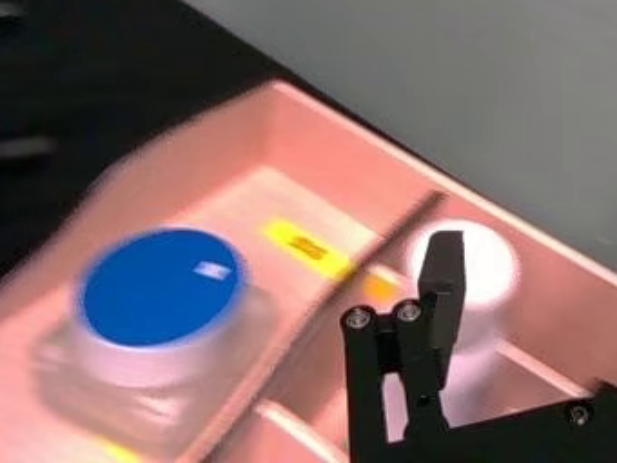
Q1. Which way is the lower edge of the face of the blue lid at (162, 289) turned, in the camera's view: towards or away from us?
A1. towards

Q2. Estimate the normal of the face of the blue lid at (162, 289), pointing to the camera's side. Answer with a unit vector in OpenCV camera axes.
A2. x=0.02, y=-0.58, z=-0.82

